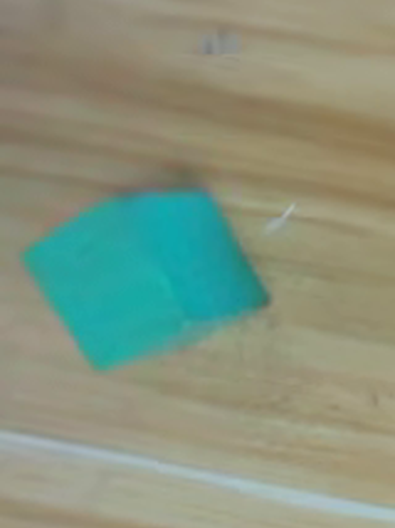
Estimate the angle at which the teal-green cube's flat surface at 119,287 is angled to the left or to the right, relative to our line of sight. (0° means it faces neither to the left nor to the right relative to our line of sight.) 41° left
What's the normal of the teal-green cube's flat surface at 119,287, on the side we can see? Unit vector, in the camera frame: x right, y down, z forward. x=-0.61, y=0.15, z=-0.78
